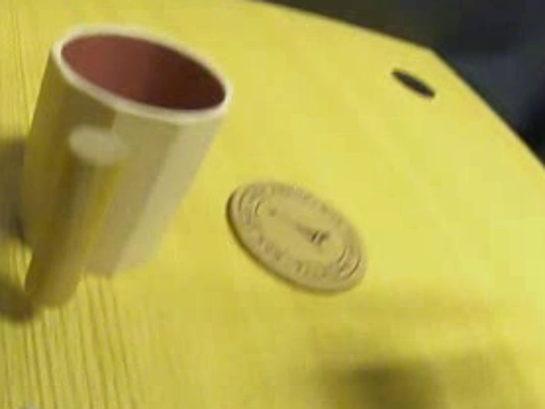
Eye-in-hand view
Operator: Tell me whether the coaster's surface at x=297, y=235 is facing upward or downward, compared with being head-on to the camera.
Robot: upward
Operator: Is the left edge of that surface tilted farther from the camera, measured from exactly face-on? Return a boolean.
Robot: false
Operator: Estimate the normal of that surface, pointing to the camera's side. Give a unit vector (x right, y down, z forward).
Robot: [0.47, -0.68, -0.57]
